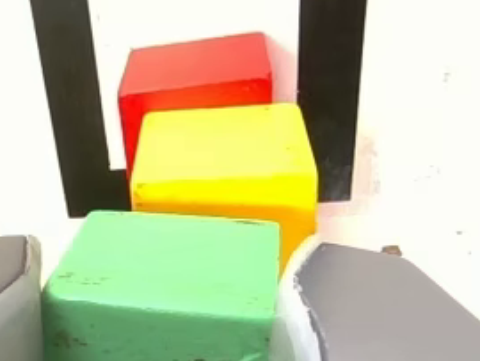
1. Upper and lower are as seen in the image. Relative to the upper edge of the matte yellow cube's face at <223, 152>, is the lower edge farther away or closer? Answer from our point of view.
closer
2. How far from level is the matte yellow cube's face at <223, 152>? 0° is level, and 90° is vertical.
89 degrees
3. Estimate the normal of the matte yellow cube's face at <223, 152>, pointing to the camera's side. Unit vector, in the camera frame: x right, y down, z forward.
(-0.04, -0.89, -0.46)
